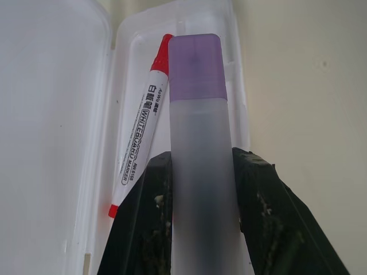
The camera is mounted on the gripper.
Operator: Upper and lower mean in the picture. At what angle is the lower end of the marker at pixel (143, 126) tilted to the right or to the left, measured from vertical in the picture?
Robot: 16° left
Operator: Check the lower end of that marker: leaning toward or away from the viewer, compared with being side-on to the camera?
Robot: Toward
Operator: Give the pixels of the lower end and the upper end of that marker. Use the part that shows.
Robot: (117, 218) and (170, 34)
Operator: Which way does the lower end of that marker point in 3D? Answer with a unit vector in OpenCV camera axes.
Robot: [-0.23, 0.95, -0.23]
